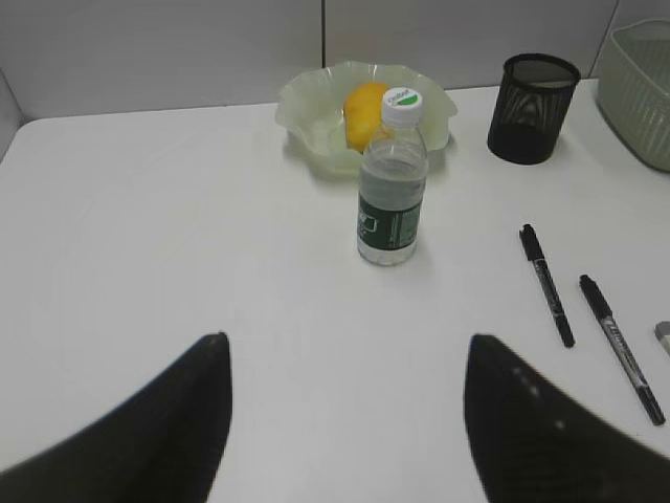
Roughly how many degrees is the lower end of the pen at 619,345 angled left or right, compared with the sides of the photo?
Right by 28°
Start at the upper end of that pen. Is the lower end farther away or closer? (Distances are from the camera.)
Closer
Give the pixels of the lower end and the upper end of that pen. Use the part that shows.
660,424 and 582,275
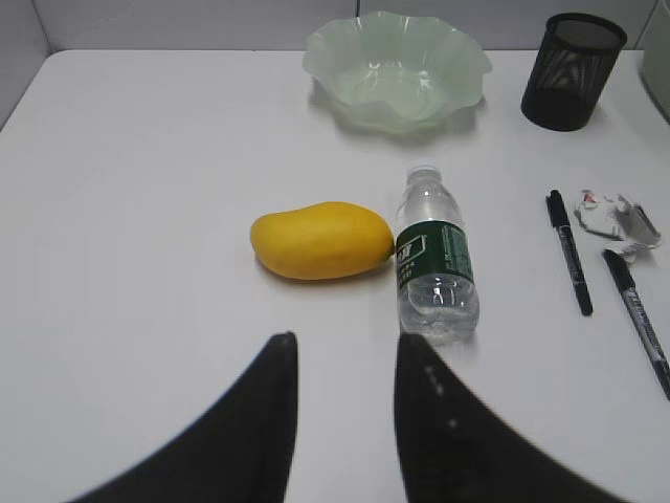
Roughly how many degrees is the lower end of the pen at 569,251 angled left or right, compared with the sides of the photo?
Right by 17°
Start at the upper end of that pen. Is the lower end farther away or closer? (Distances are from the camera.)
Closer
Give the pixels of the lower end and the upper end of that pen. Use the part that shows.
589,314 and 551,190
